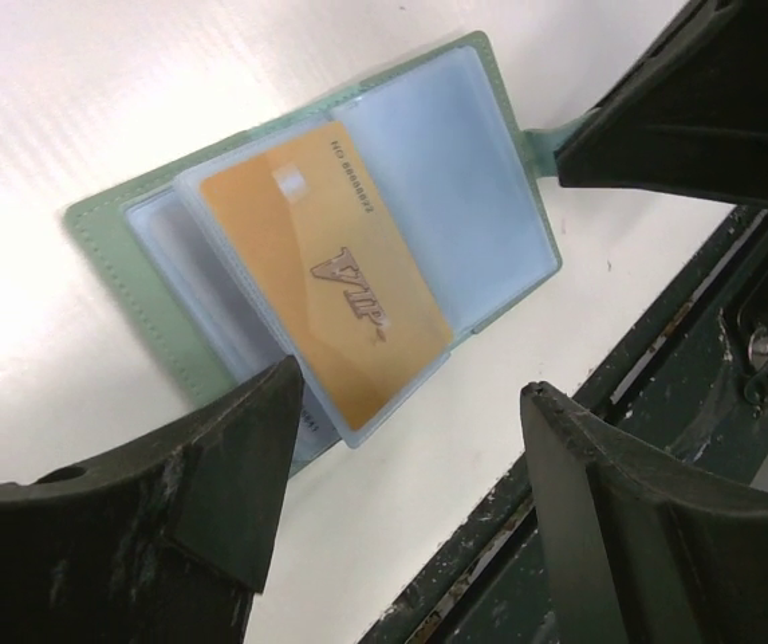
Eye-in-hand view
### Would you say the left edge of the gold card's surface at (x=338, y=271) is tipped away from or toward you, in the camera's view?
Toward.

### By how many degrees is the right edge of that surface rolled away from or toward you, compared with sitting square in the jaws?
Away by 38 degrees.

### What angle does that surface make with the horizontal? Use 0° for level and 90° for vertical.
9 degrees.

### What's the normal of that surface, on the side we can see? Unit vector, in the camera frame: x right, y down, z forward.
[0.53, -0.06, -0.84]

